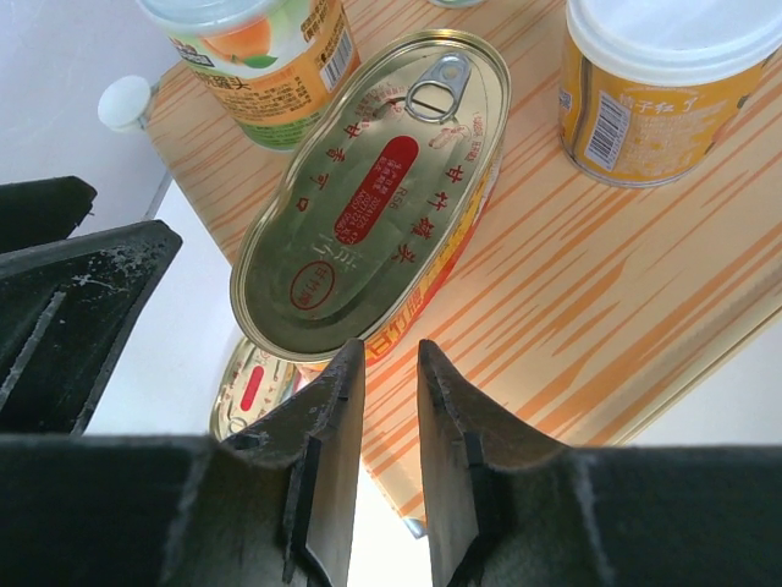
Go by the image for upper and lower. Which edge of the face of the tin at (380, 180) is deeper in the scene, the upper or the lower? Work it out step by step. Normal (right, down, forward): (-0.25, -0.31, -0.92)
Result: upper
